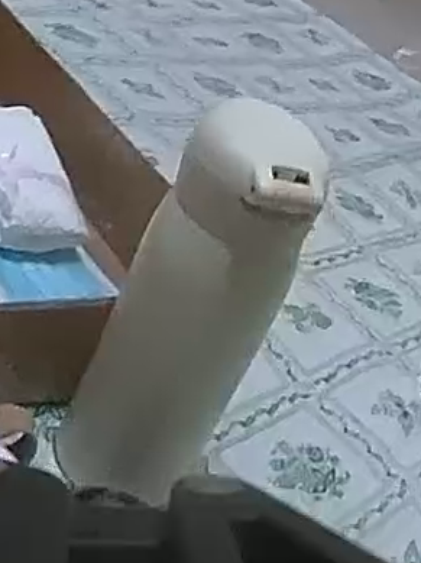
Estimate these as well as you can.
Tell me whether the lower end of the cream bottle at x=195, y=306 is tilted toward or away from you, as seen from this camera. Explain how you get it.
Ends: lower x=99, y=501; upper x=277, y=106
Axis, upper to lower (right, down, forward): x=-0.37, y=0.80, z=0.47
Result: Away.
